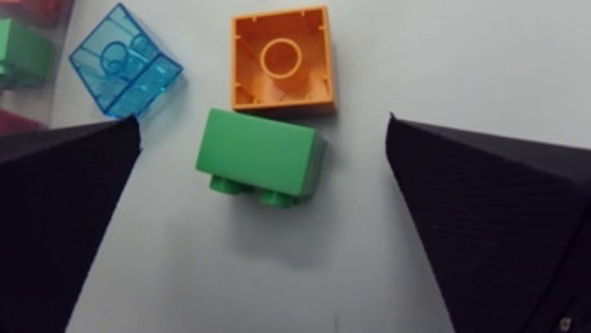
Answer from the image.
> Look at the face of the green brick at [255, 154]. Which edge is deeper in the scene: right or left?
Left.
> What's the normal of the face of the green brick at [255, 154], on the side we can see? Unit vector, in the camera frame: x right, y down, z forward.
x=-0.17, y=-0.03, z=-0.99
